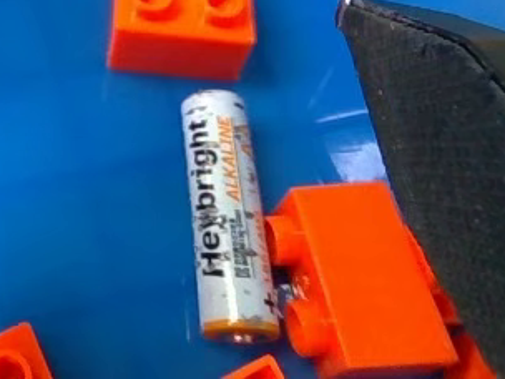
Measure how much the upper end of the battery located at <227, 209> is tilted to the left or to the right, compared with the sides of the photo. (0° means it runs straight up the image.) left by 7°
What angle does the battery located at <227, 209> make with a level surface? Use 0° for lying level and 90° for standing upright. 1°
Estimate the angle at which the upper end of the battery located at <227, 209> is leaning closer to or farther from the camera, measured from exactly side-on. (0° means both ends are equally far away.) farther by 20°
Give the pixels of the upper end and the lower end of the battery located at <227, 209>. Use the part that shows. <212, 91> and <244, 341>
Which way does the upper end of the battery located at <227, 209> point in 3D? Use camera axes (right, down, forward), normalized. (-0.10, -0.93, 0.36)
